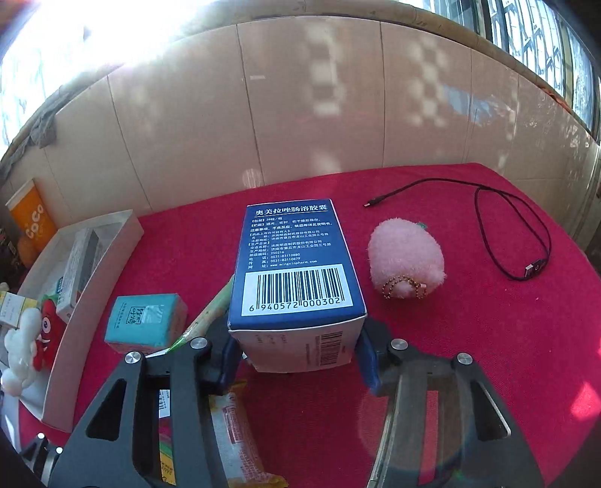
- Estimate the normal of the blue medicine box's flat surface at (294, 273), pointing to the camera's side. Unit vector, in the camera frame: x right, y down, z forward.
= x=-0.04, y=-0.75, z=-0.66
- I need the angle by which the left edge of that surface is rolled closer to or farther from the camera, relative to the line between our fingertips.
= 3 degrees farther
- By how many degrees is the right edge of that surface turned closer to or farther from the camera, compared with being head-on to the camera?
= 5 degrees closer
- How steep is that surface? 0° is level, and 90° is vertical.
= 4 degrees
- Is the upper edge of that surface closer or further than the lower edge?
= further
